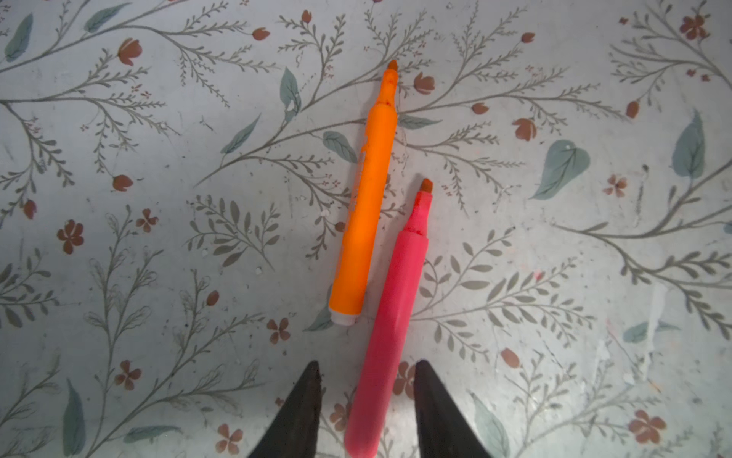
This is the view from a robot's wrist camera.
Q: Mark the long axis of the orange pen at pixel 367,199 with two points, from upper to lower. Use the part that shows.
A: 394,60 and 342,325
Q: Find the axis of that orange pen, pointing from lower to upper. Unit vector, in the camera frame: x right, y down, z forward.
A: [0.20, -0.98, 0.08]
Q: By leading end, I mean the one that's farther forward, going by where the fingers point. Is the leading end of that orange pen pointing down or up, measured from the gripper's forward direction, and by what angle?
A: 59 deg up
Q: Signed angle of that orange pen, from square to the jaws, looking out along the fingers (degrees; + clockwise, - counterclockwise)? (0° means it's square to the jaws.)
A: 14
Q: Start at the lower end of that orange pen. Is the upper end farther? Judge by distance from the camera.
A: yes
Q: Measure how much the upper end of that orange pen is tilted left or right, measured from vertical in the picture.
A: 11 deg right
